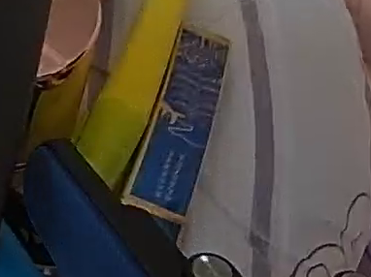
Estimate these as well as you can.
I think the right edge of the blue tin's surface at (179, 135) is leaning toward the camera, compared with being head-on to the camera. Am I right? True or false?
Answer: false
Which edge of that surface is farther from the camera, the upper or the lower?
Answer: upper
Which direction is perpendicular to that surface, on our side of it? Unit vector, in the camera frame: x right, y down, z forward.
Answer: x=0.36, y=-0.47, z=-0.80
